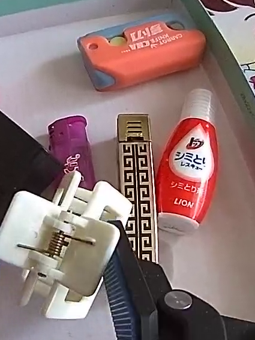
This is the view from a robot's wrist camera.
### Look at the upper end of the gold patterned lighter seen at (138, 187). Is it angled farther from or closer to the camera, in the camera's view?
farther

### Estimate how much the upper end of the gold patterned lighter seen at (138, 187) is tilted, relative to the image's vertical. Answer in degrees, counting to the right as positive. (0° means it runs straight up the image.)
-6

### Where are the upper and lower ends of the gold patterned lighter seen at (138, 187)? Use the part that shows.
(128, 112) and (145, 262)

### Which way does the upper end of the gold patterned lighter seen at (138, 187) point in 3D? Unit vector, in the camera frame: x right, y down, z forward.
(-0.10, -0.89, 0.45)

